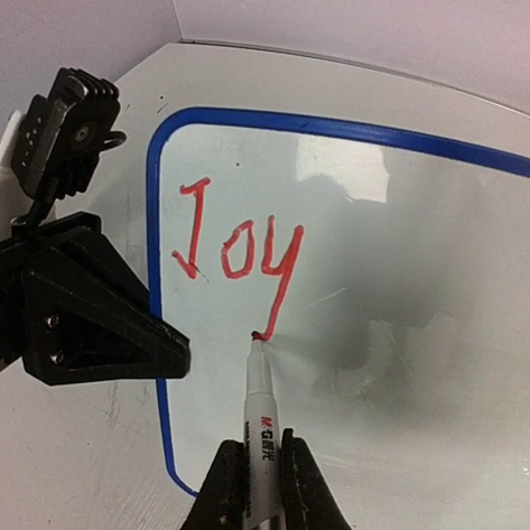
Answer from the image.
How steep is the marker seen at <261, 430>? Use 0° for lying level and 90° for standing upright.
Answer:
35°
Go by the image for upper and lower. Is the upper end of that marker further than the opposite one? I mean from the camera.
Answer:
yes
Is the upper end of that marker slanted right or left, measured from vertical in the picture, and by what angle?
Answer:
1° left
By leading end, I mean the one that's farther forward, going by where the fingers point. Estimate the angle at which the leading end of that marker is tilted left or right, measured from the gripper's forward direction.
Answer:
1° left
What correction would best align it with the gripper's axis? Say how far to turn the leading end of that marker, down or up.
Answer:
turn it 6° up
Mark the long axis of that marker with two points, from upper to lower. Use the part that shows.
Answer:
<259, 332> and <263, 529>
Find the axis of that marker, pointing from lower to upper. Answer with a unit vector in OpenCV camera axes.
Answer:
[-0.02, -0.36, 0.93]
